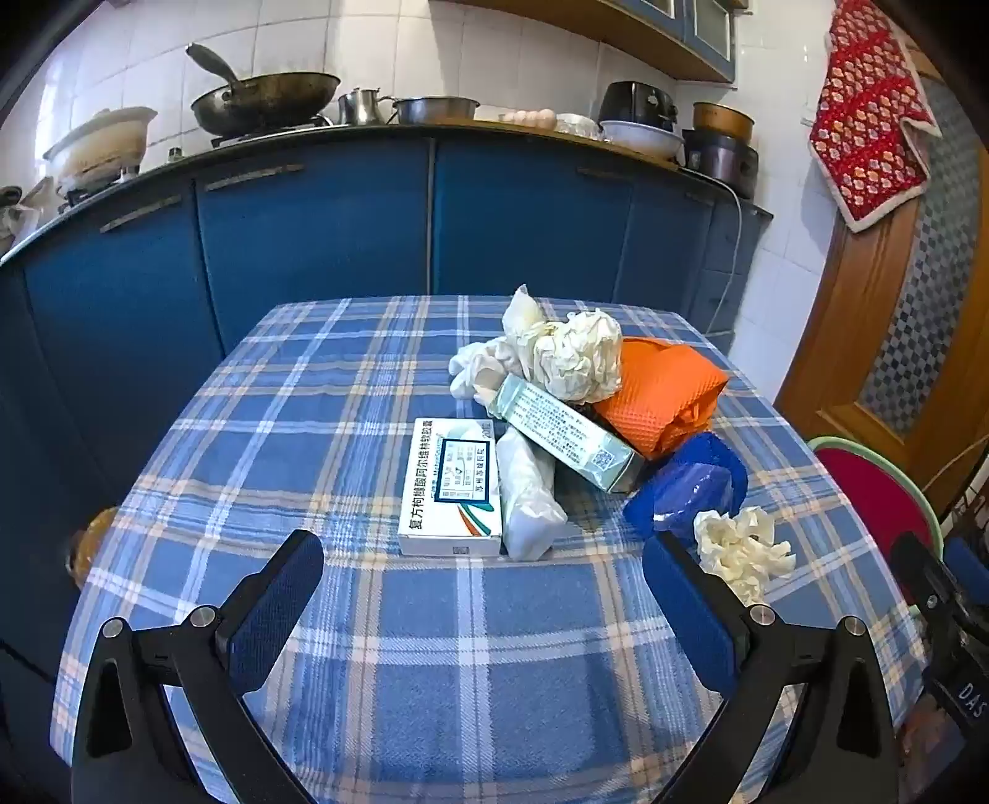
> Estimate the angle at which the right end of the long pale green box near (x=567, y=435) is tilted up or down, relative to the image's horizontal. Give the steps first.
Ends: right (x=634, y=481); left (x=498, y=389)
Result: down by 34 degrees
